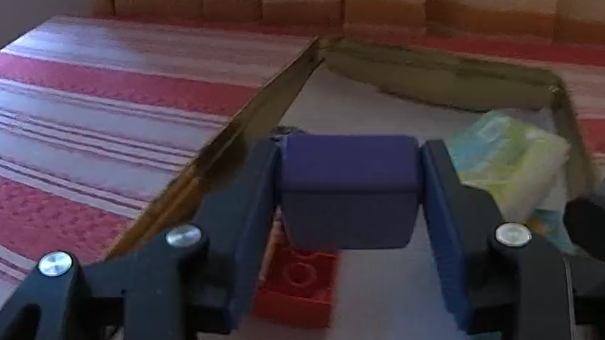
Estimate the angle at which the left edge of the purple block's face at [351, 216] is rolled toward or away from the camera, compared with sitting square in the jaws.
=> away by 1°
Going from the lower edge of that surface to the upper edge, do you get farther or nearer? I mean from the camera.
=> nearer
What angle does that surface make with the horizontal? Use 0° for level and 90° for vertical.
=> 78°
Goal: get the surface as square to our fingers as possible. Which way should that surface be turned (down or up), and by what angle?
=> turn it up by 19°
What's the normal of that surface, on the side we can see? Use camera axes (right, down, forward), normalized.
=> (-0.09, 0.78, -0.62)
